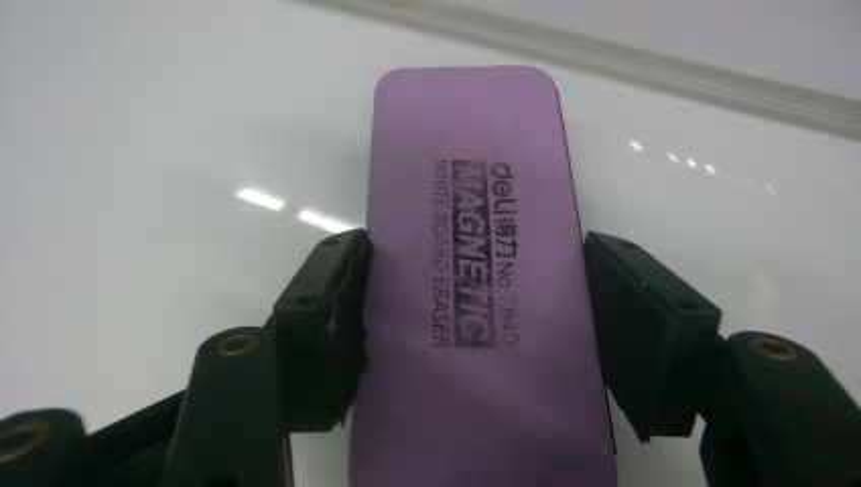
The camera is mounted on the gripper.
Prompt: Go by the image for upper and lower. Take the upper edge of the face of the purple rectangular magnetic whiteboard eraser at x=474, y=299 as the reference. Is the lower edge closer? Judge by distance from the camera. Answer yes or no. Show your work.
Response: Normal (right, down, forward): (-0.03, -0.38, -0.93)
Result: yes

